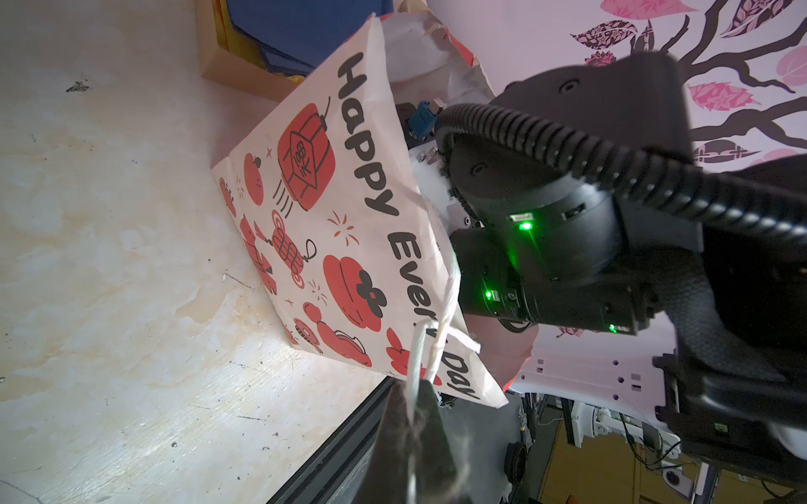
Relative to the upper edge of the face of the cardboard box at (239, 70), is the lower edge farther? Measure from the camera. Yes.
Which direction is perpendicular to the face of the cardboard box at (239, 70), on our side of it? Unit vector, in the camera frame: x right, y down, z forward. (0.02, 1.00, -0.01)
